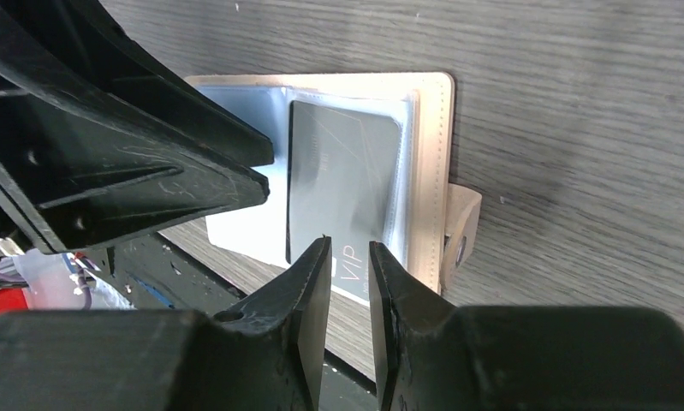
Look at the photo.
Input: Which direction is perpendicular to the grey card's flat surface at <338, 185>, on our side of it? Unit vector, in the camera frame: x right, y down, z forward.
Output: [-0.56, 0.29, -0.78]
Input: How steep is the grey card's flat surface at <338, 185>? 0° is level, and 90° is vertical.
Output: 2°
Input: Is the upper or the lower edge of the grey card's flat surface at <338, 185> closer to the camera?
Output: Upper
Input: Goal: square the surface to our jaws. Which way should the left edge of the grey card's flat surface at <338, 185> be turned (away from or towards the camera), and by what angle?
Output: Turn it 32° towards the camera
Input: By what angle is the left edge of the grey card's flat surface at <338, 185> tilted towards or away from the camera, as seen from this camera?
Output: 36° away
